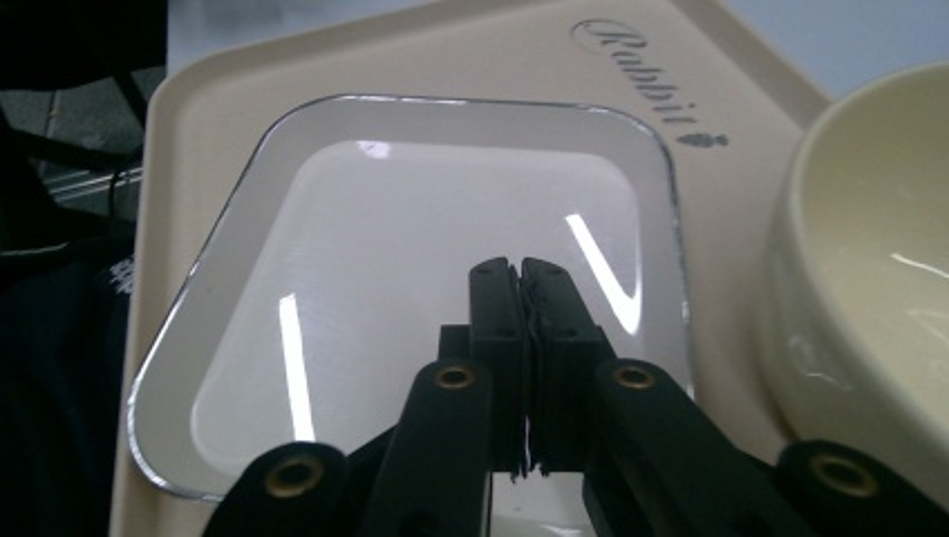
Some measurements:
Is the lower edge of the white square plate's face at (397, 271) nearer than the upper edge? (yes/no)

yes

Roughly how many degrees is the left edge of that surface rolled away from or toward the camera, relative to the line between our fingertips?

4° away from the camera

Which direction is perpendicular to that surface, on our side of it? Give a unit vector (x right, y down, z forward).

[-0.06, -0.54, -0.84]

